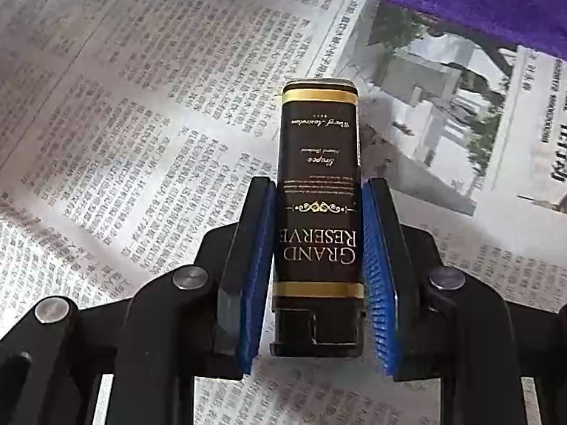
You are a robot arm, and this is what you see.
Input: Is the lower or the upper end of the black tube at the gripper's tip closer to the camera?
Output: Lower
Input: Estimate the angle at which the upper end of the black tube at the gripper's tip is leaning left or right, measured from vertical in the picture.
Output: Left by 1°
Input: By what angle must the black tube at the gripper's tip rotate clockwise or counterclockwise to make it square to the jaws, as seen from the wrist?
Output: Turn it clockwise by 1°
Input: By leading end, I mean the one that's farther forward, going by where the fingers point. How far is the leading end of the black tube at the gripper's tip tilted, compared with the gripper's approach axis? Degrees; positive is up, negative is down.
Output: 46
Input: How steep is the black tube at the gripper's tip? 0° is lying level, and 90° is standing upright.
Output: 2°
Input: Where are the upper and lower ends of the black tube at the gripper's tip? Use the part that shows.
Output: (315,79) and (319,357)
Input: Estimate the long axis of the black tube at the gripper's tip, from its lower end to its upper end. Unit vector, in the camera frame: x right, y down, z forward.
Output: (0.01, -0.98, 0.21)
